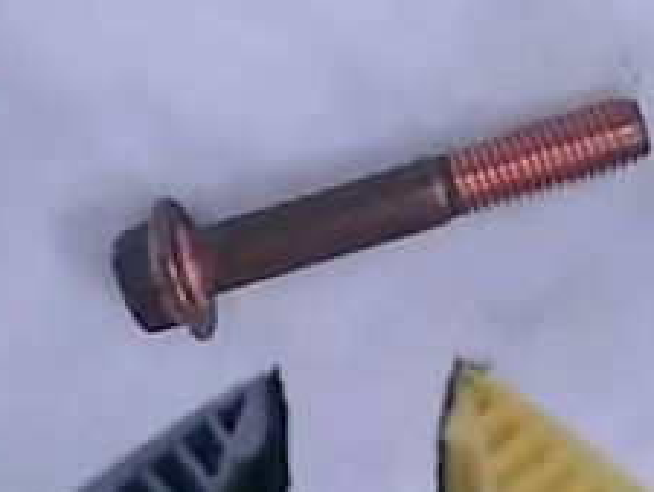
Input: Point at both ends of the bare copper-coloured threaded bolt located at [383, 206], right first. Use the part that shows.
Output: [646, 121] and [120, 291]
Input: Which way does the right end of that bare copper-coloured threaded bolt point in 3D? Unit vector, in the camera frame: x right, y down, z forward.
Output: [0.94, -0.30, -0.14]
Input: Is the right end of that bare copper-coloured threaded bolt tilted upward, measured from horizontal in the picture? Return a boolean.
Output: true
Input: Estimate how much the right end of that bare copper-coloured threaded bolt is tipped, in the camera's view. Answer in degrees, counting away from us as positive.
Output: -5
